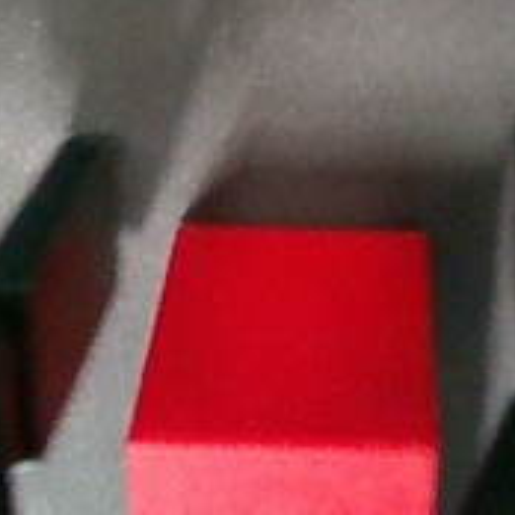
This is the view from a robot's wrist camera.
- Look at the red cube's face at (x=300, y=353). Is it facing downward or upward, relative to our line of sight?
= Upward
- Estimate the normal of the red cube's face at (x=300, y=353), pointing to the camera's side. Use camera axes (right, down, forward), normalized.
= x=0.00, y=-0.77, z=-0.63
